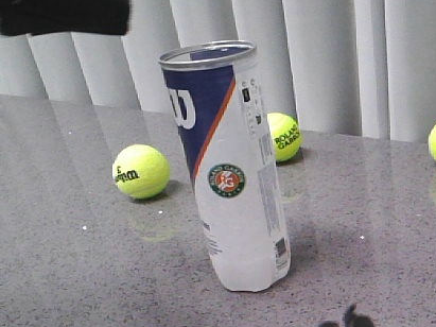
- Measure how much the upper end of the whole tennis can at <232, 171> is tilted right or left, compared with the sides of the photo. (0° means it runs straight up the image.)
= 12 degrees left
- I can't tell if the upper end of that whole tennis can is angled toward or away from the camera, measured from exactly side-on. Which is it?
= toward
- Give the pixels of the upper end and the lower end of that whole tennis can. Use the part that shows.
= <205, 43> and <257, 291>
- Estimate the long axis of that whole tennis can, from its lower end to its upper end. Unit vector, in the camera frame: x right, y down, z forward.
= [-0.19, -0.88, -0.43]
